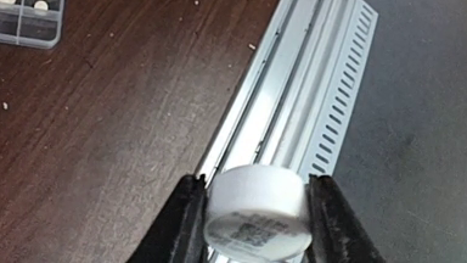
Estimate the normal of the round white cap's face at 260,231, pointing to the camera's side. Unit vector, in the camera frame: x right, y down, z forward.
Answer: (-0.07, 0.72, -0.69)
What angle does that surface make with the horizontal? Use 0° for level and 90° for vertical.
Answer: 61°
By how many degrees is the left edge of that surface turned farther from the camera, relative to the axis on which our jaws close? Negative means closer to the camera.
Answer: 1
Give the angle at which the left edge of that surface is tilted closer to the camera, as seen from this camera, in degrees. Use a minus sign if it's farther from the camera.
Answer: -3
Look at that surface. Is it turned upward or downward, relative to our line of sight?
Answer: Down
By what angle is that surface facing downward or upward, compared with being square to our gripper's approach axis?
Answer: Down by 1°
